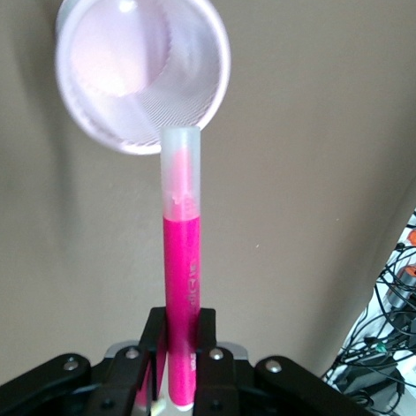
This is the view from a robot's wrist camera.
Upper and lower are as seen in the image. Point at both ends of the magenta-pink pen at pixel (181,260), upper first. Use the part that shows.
(181,127) and (182,410)
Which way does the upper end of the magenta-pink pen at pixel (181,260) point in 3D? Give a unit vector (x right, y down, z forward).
(0.01, -0.97, -0.25)
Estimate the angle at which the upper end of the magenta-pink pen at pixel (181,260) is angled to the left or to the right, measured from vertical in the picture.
0°
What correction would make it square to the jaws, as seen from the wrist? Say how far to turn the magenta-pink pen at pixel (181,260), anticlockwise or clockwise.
turn it anticlockwise by 1°
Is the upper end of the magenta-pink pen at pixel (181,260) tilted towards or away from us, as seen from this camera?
towards
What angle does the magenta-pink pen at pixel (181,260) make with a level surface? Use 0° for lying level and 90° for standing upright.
21°
